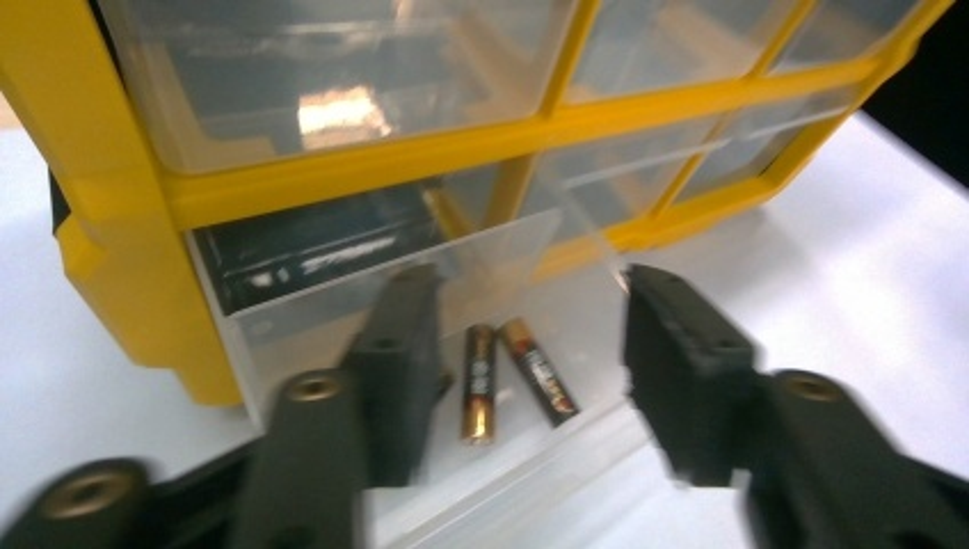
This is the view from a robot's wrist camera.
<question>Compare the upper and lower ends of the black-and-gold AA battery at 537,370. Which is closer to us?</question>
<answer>Lower</answer>
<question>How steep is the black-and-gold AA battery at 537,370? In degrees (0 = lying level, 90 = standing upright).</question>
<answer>14 deg</answer>
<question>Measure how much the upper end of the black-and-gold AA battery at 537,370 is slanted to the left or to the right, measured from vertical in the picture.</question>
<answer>32 deg left</answer>
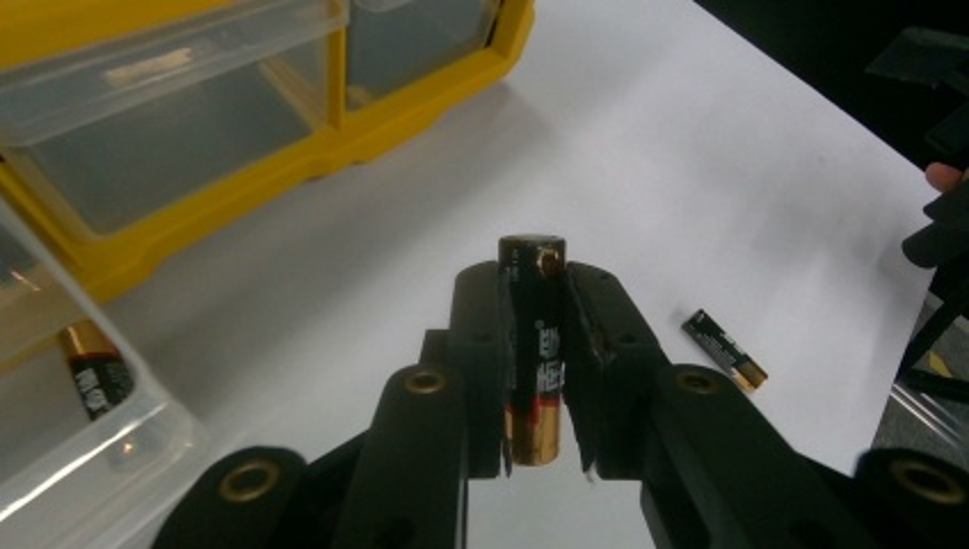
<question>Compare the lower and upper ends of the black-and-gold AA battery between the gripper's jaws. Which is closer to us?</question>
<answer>Upper</answer>
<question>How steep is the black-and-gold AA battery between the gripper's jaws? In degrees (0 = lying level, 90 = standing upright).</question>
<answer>36 deg</answer>
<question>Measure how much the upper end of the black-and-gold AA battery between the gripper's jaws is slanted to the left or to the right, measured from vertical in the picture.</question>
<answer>1 deg left</answer>
